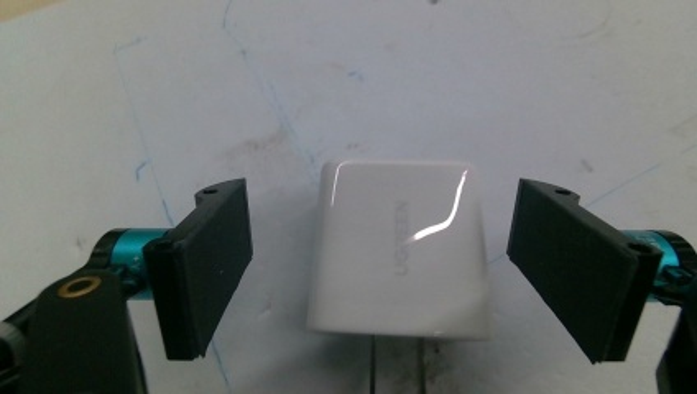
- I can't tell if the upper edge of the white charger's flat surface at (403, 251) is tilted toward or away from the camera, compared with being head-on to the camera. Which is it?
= away
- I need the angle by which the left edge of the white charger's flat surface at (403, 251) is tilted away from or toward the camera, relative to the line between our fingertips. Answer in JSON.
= {"direction": "away", "degrees": 1}
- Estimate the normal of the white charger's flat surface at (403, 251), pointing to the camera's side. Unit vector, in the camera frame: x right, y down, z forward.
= x=-0.01, y=-0.41, z=-0.91
